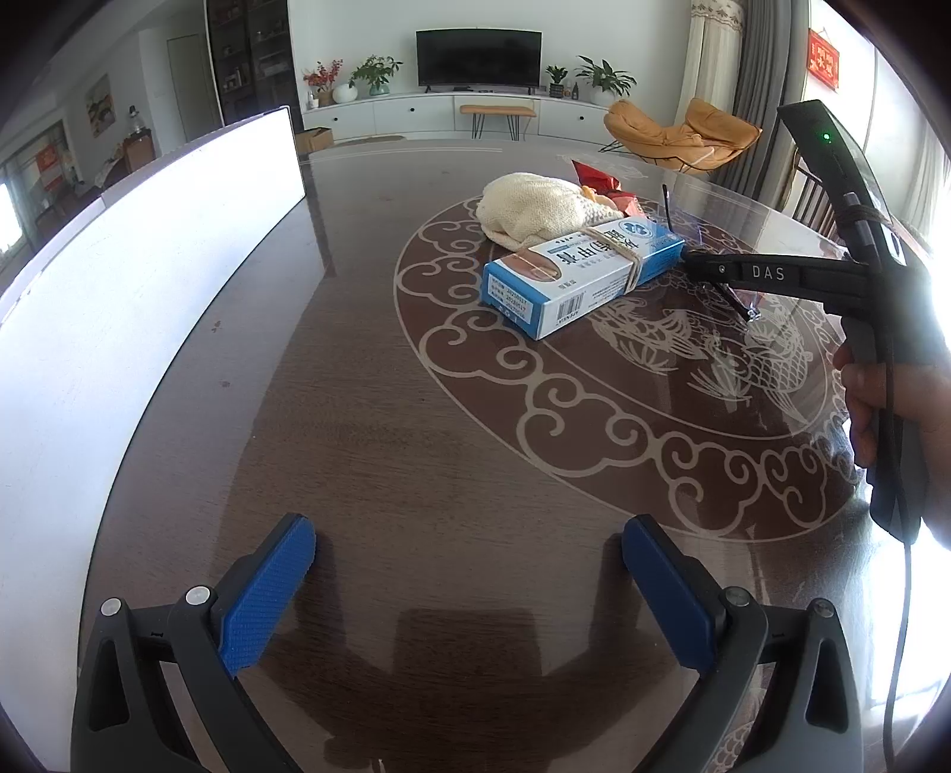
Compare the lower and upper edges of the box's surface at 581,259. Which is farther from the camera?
Upper.
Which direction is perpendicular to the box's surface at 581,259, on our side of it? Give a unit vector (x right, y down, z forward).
x=0.02, y=-0.60, z=-0.80
